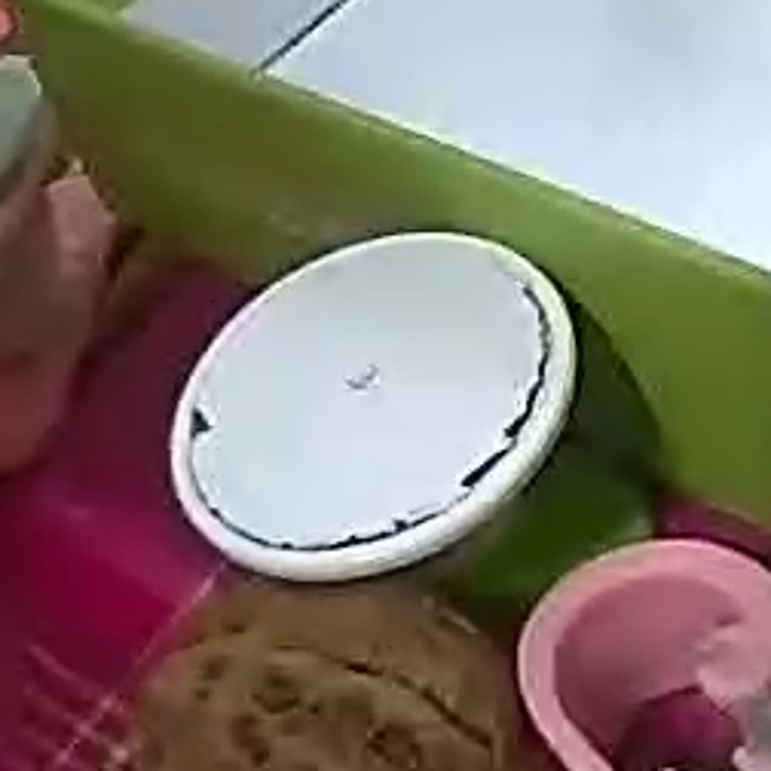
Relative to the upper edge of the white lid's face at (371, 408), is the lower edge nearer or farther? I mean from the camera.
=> nearer
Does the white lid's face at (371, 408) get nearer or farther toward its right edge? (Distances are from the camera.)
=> nearer
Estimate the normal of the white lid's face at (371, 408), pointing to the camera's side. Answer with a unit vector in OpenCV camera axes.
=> x=-0.35, y=-0.63, z=-0.70
